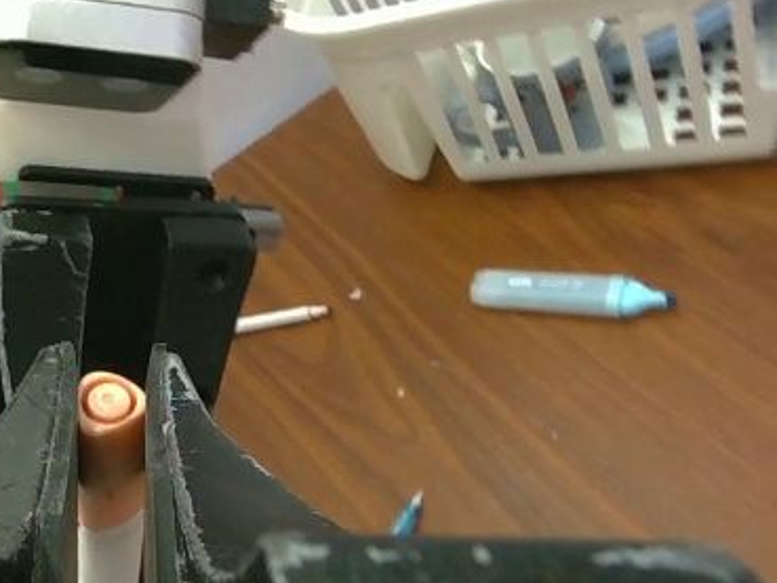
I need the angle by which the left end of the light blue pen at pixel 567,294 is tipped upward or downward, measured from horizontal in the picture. 5° up.
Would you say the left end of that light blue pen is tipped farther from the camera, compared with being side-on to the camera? Yes.
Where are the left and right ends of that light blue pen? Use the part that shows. 470,286 and 674,303
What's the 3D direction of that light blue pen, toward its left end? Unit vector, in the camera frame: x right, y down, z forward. x=-0.90, y=-0.08, z=0.43
